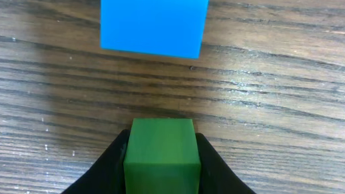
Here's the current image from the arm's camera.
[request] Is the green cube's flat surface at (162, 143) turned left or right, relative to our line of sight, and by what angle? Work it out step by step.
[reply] Normal (right, down, forward): (0.06, -0.83, -0.56)
Result: 3 deg right
